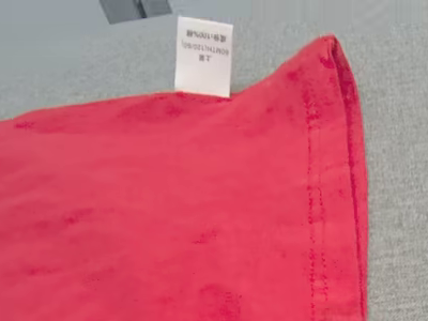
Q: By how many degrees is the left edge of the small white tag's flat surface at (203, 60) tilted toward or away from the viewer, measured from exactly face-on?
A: 7 degrees away
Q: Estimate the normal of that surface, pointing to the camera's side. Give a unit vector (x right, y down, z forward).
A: (-0.11, 0.11, -0.99)
